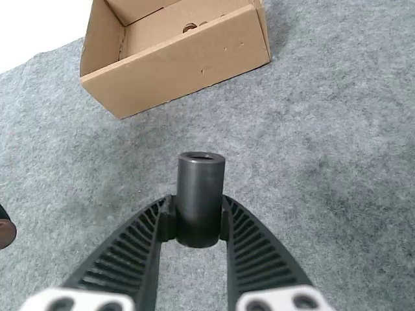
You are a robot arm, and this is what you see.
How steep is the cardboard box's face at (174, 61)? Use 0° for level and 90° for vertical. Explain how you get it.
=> Normal (right, down, forward): x=0.11, y=0.85, z=-0.51
Up: x=-0.37, y=-0.46, z=-0.81
Result: 89 degrees
